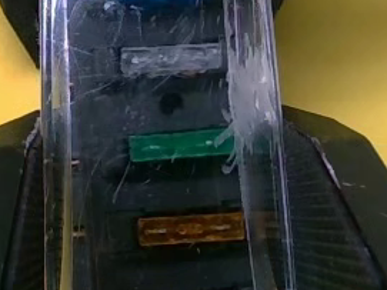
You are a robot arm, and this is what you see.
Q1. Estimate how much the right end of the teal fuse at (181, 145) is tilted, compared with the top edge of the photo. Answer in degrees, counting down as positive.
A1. -5

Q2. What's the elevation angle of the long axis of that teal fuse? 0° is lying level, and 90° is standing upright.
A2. 1°

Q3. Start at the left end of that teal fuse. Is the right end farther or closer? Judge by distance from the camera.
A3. farther

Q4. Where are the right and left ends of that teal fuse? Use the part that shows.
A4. (233, 140) and (129, 150)

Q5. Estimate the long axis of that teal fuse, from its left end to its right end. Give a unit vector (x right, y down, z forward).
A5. (0.97, -0.10, 0.21)

